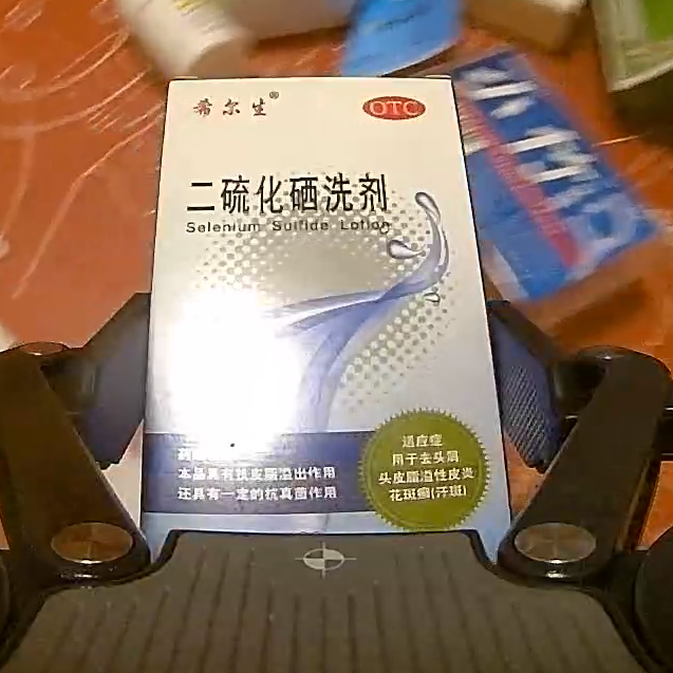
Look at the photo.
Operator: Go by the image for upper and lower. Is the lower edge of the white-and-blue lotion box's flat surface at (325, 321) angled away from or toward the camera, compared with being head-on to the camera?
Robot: toward the camera
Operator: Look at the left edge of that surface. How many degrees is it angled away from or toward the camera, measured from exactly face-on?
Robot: away from the camera by 1 deg
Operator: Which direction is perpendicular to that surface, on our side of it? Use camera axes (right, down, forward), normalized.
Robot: x=0.00, y=-0.34, z=-0.94
